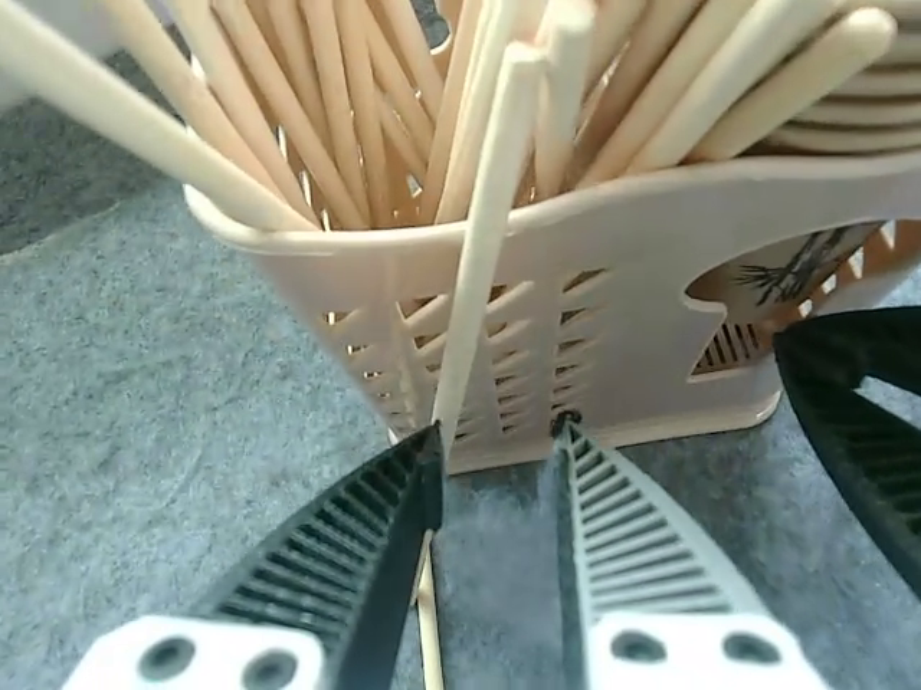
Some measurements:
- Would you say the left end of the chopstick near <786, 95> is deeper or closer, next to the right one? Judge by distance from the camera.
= deeper
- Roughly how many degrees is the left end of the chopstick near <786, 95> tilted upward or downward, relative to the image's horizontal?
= down by 37 degrees
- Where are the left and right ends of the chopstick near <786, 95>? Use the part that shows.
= <694, 164> and <891, 16>
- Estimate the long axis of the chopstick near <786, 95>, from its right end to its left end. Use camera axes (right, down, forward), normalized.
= (-0.40, 0.29, 0.87)
